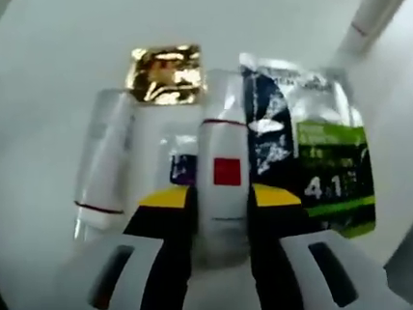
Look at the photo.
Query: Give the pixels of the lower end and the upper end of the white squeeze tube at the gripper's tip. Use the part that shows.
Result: column 220, row 267 and column 223, row 69
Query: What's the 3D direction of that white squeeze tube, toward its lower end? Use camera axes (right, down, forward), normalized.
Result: (-0.05, 0.95, -0.32)
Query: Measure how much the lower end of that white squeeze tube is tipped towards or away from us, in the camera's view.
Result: Towards by 19 deg
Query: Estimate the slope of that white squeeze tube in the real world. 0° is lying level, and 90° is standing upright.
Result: 4 deg
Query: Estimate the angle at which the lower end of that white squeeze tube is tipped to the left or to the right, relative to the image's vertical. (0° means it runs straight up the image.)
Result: Left by 1 deg
